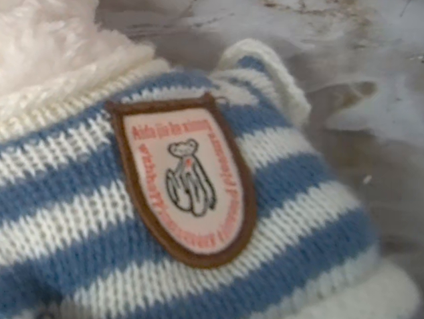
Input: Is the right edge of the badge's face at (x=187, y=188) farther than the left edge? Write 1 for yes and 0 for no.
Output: 1
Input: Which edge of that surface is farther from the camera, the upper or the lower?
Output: Upper
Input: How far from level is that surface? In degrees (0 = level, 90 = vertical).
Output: 21°
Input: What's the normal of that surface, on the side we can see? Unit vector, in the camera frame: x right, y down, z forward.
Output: x=0.38, y=-0.27, z=-0.89
